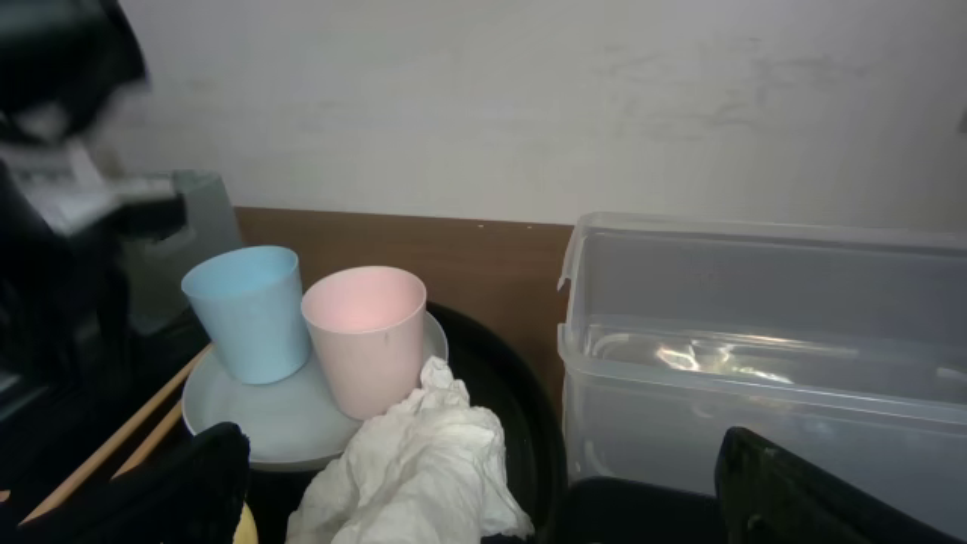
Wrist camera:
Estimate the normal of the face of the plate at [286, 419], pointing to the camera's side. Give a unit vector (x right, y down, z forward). x=-0.02, y=-0.87, z=-0.49
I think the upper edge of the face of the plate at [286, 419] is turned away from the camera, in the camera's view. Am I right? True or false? True
